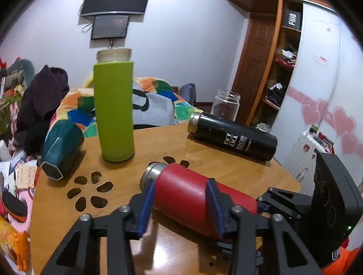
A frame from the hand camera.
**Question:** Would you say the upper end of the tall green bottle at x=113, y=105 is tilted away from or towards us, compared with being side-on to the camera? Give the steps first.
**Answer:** Ends: upper x=113, y=48; lower x=120, y=161
Axis, lower to upper (right, down, forward): [0.12, -0.87, -0.49]
Result: towards

